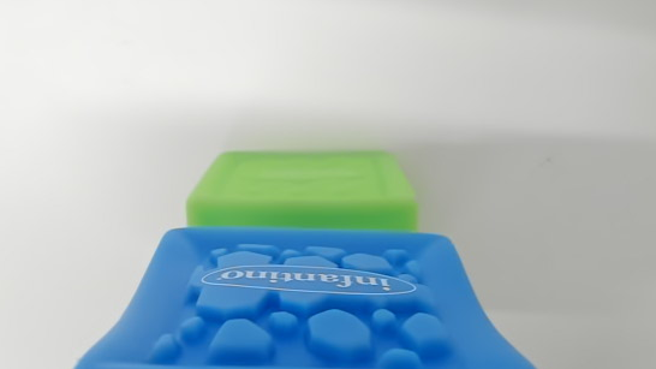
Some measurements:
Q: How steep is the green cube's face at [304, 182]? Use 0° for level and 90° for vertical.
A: 87 degrees.
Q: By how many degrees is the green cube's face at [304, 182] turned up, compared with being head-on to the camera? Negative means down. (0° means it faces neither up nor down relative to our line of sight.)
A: 74
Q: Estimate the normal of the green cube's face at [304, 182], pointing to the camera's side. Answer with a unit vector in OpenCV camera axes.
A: x=0.01, y=-0.96, z=-0.28
